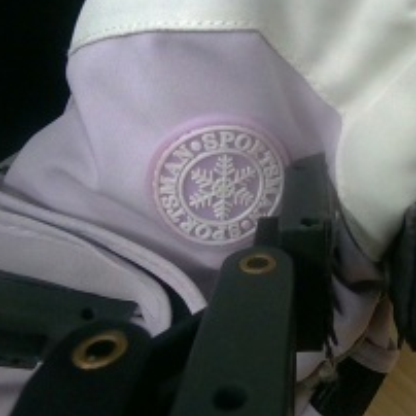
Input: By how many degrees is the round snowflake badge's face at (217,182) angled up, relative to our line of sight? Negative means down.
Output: -23
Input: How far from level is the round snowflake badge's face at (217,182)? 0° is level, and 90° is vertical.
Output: 59 degrees
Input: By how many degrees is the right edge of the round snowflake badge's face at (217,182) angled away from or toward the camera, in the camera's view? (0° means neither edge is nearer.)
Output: 0 degrees
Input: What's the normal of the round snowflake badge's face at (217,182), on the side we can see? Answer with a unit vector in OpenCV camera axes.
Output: x=-0.01, y=0.44, z=-0.90
